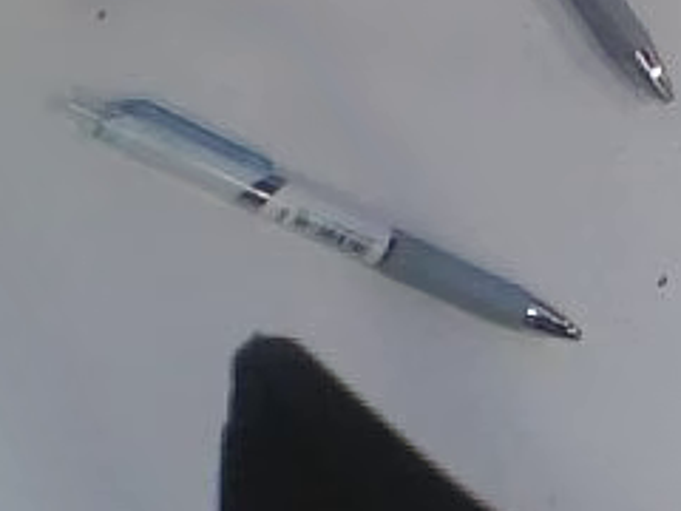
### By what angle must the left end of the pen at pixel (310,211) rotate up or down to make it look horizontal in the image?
Turn it 26 deg down

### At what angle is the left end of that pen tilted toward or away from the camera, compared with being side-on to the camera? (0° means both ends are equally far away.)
10 deg toward

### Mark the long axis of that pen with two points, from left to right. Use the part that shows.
(73,95) and (578,340)

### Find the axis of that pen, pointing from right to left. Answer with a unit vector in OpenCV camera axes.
(-0.88, -0.43, -0.20)

